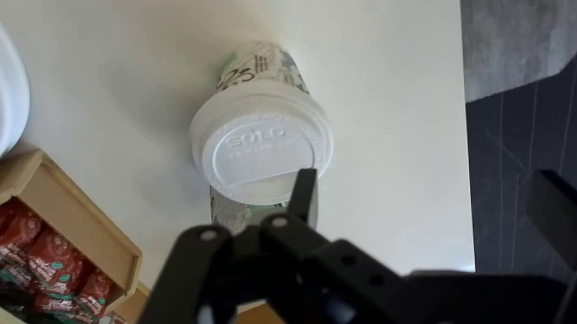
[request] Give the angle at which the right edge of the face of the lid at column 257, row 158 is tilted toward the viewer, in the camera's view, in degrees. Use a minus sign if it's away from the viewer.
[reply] -6
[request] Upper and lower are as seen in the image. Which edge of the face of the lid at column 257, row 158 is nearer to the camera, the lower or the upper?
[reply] the upper edge
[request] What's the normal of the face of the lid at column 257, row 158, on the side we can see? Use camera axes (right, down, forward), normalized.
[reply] (0.14, 0.64, -0.75)
